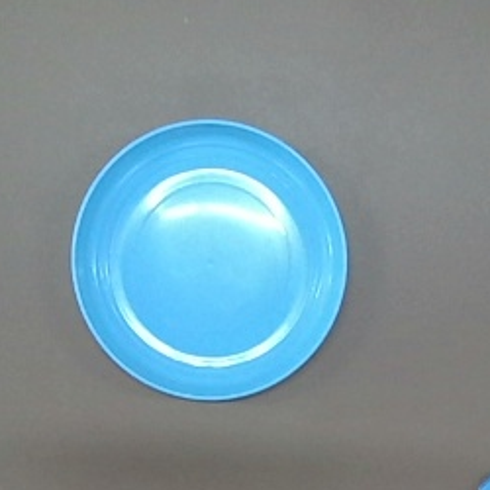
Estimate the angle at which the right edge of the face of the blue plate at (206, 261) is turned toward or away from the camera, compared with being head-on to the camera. Toward by 3°
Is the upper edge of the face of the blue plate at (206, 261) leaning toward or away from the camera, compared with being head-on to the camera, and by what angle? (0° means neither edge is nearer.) 0°
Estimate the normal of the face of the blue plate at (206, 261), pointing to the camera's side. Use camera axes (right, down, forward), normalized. x=-0.01, y=-0.03, z=-1.00
